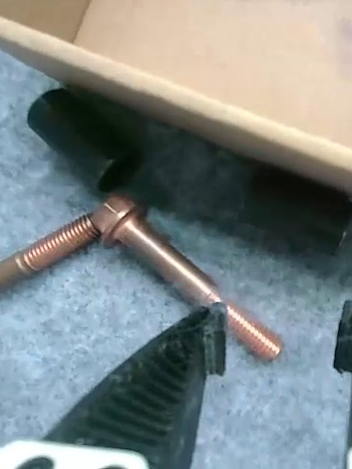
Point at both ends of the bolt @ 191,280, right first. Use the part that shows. 279,353 and 100,205
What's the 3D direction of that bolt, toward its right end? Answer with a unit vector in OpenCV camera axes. (0.76, 0.64, -0.11)
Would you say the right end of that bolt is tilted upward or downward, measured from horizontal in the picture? Downward.
